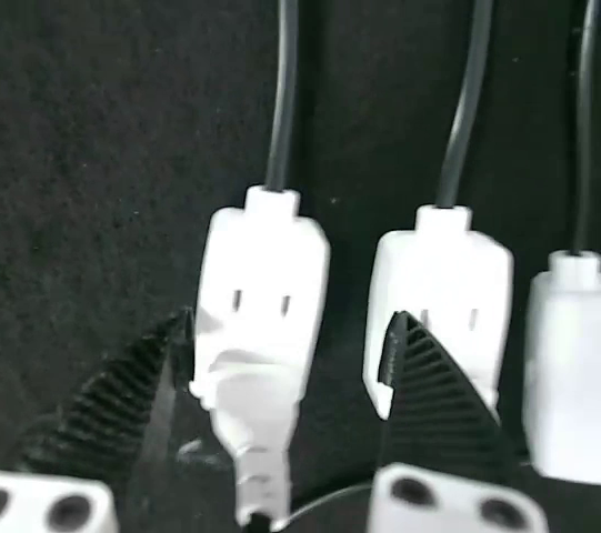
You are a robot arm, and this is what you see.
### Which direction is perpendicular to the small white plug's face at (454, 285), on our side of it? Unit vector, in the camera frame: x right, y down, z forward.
x=-0.01, y=-0.01, z=-1.00

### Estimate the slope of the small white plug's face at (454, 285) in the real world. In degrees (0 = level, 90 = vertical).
20 degrees

